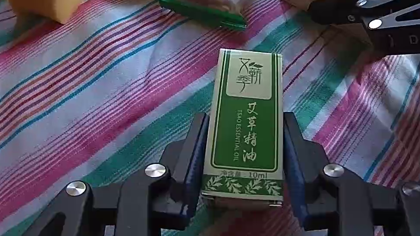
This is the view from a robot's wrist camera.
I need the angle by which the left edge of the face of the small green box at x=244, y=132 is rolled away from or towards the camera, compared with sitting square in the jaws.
3° towards the camera
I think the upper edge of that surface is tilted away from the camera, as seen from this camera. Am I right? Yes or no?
yes
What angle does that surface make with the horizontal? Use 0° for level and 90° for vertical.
3°
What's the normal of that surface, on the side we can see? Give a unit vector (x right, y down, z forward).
[-0.05, -0.40, -0.92]
